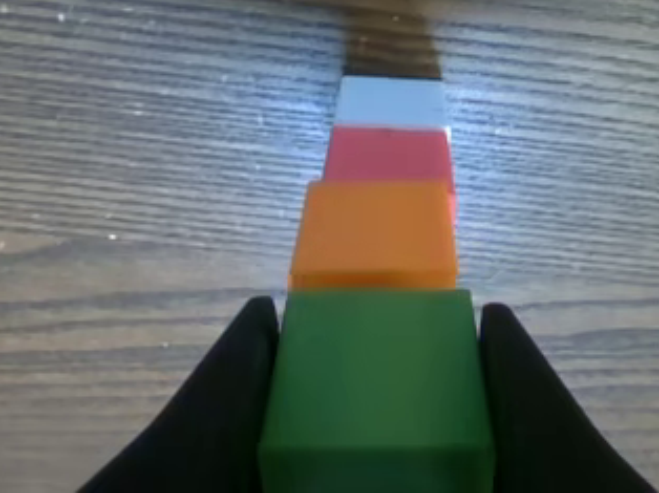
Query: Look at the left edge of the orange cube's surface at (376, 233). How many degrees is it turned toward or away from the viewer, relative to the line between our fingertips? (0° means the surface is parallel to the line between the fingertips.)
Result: 0°
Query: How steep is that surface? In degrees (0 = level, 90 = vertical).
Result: 85°
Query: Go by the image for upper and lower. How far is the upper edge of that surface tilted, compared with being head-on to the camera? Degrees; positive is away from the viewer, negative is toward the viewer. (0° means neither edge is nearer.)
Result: 51
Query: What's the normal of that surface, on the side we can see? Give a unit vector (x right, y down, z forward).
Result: (-0.03, -0.76, -0.64)
